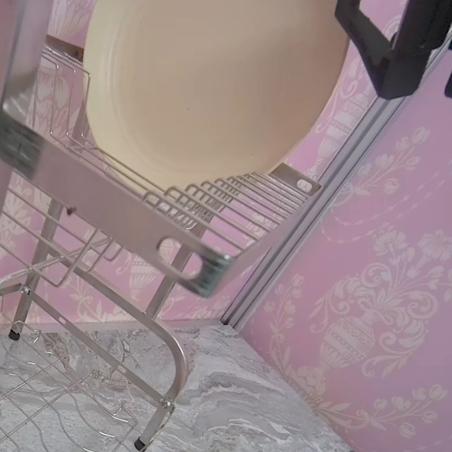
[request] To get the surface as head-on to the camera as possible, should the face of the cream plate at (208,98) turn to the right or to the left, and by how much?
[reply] 0°
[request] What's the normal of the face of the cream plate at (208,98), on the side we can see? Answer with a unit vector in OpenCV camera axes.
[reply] [0.05, 0.05, -1.00]
